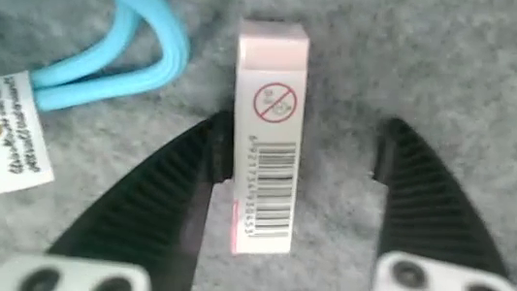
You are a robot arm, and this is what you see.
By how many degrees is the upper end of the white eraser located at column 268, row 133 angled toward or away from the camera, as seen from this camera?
Toward the camera by 33°.
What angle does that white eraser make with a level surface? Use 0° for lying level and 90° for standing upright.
2°.
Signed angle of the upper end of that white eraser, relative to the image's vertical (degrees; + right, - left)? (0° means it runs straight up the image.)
3
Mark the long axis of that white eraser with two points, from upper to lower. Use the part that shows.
column 273, row 22 and column 262, row 255
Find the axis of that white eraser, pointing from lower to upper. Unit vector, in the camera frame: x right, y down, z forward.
x=0.03, y=-0.84, z=-0.54
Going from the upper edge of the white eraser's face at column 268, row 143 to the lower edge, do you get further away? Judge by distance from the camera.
Yes.
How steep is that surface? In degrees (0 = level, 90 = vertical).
2°.
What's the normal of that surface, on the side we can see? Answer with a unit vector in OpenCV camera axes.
x=-0.02, y=0.54, z=-0.84
